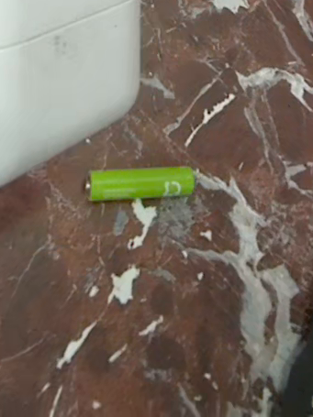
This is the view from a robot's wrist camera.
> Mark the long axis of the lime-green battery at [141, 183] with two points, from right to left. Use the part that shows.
[195, 181] and [86, 186]
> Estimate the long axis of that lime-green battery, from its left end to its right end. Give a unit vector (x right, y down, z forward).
(0.96, -0.04, 0.28)
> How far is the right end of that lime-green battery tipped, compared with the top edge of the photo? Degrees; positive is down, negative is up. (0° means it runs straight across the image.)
-3
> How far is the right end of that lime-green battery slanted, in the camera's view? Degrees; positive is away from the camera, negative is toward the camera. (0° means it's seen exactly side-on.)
15
